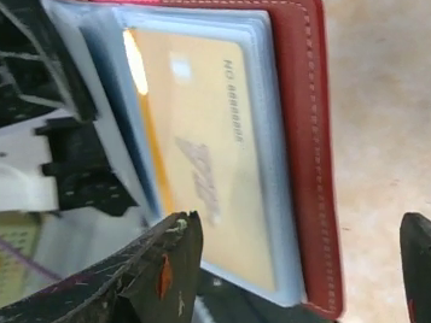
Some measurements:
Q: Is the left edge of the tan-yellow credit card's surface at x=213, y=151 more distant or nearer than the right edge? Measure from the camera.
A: More distant.
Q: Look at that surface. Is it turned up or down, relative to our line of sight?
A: Down.
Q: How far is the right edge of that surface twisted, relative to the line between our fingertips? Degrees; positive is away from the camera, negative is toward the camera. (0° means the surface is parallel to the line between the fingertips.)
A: -42
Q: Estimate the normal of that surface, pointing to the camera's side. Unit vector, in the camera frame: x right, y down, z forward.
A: x=-0.77, y=0.38, z=-0.51
